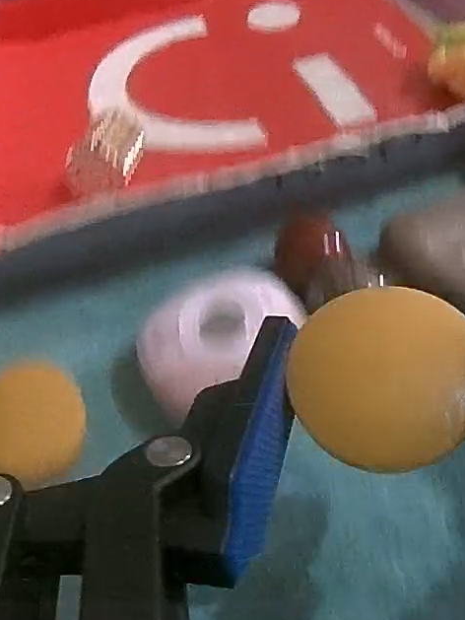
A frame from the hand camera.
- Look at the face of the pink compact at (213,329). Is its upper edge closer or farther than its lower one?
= Farther
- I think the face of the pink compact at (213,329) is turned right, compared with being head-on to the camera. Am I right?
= No
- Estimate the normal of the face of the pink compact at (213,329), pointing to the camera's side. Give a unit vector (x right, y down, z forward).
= [-0.11, -0.63, -0.77]
